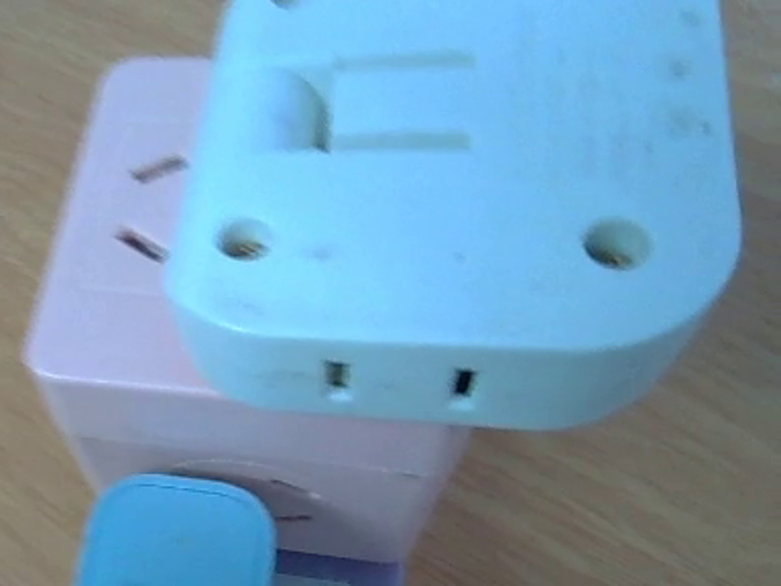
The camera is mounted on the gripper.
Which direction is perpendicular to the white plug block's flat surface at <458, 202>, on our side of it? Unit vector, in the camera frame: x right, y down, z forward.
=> (0.07, -0.59, -0.81)
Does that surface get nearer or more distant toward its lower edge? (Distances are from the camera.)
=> Nearer.
